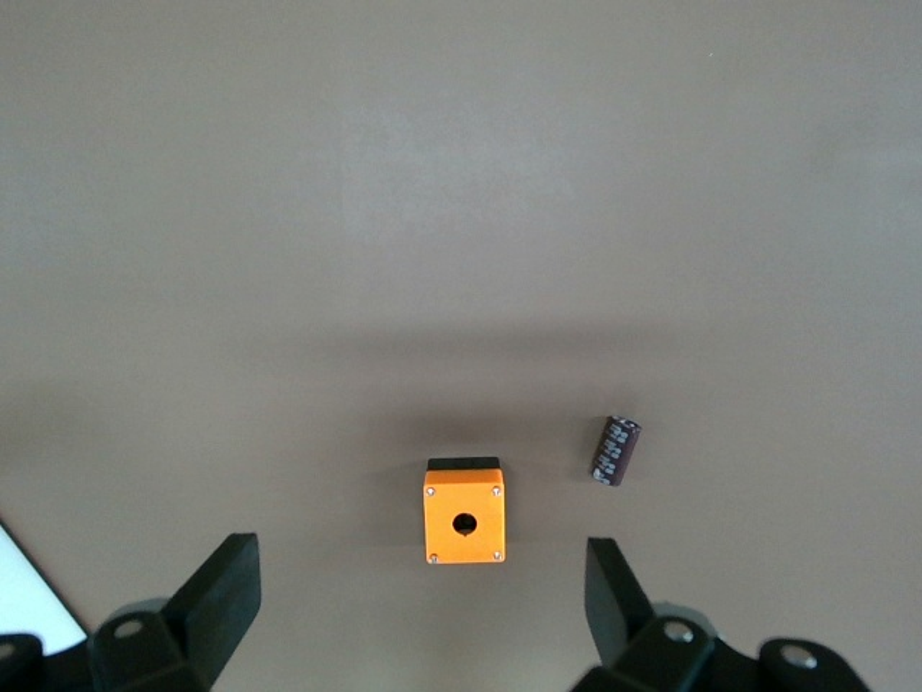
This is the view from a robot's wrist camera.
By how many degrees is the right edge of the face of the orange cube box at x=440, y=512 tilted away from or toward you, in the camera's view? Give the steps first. Normal (right, down, forward): (-0.02, 0.15, -0.99)
Result: toward by 3°
